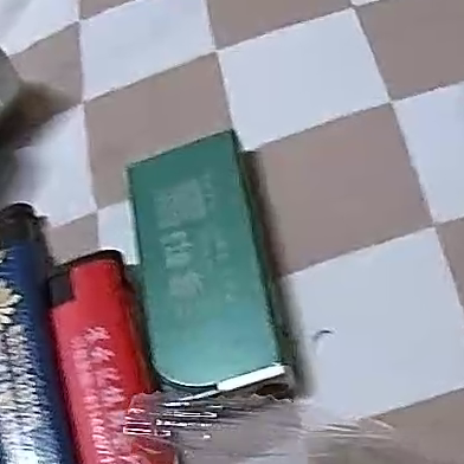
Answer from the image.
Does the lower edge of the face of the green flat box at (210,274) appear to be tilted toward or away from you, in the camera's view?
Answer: toward me
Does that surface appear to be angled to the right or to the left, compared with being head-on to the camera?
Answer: to the left
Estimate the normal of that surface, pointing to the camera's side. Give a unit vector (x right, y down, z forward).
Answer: [-0.26, -0.48, -0.84]
